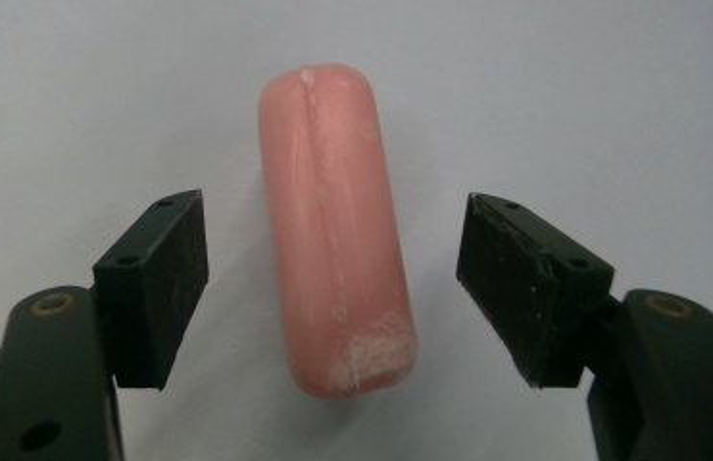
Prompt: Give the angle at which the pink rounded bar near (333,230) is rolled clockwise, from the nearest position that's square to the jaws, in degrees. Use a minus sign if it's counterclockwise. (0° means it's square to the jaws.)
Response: -9

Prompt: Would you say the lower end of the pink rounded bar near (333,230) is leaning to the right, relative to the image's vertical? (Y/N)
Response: Y

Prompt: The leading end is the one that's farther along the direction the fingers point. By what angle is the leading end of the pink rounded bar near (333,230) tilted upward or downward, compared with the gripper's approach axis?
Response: up by 62°

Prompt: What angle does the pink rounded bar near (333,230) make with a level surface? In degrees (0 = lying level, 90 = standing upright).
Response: 2°

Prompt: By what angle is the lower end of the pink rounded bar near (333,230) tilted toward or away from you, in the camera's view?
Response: toward by 12°

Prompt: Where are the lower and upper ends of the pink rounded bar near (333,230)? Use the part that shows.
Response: (358,395) and (307,66)

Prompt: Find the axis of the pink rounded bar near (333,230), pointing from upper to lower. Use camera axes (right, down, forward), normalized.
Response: [0.16, 0.97, -0.17]

